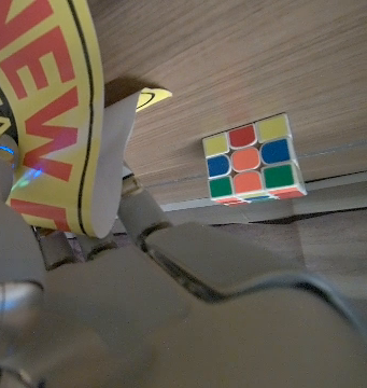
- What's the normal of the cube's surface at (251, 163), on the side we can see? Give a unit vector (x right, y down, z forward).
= [-0.31, -0.13, -0.94]
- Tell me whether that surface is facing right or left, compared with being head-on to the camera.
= Left
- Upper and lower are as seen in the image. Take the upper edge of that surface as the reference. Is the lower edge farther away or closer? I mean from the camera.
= Closer
